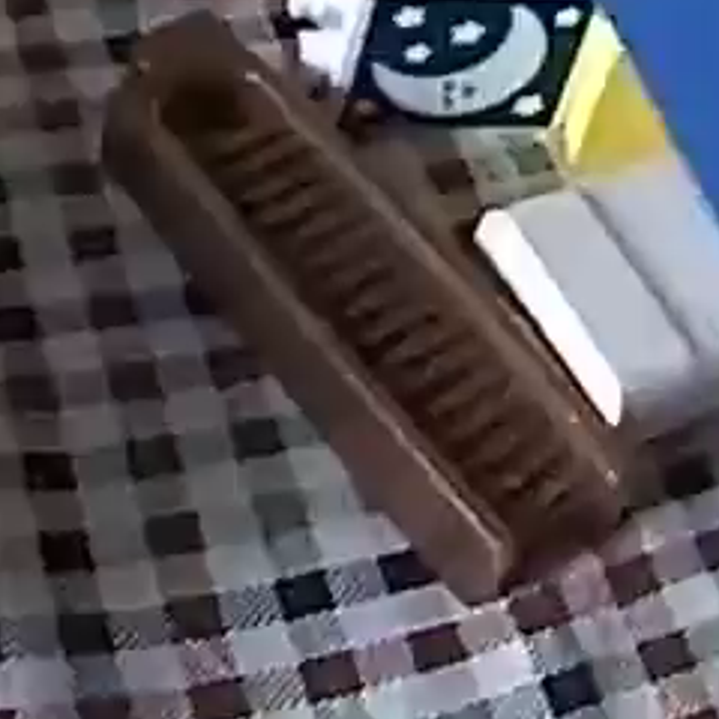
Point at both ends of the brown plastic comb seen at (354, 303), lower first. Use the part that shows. (572, 556) and (138, 41)
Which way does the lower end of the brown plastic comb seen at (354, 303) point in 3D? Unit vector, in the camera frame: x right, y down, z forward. x=0.58, y=0.73, z=-0.36
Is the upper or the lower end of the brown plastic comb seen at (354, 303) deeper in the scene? The upper end.
